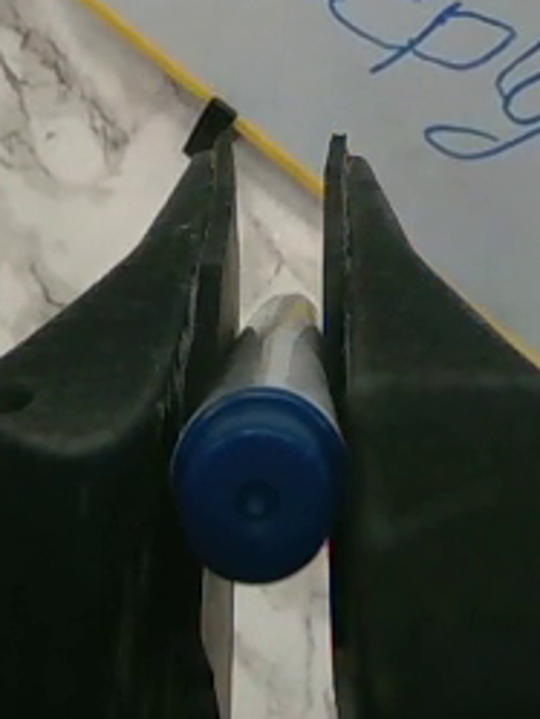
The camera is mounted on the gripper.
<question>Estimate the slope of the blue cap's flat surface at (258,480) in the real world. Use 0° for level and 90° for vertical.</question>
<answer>34 degrees.</answer>
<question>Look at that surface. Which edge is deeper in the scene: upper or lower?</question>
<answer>The lower edge.</answer>
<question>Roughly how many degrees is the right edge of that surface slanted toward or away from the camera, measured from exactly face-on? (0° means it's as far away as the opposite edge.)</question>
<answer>13 degrees toward the camera.</answer>
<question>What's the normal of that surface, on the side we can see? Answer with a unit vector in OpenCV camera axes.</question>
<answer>(-0.18, 0.43, -0.88)</answer>
